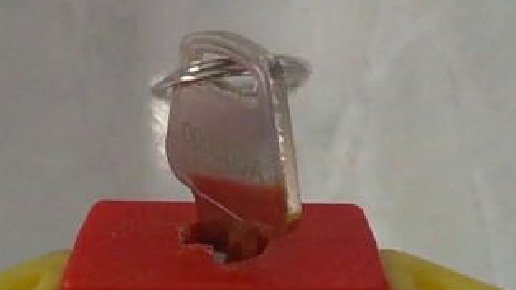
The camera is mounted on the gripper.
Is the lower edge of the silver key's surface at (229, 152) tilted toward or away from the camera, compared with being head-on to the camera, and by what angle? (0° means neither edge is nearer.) 4 degrees away from the camera
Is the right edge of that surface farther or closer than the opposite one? Closer
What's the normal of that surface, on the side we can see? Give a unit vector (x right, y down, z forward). x=-0.61, y=0.05, z=-0.79
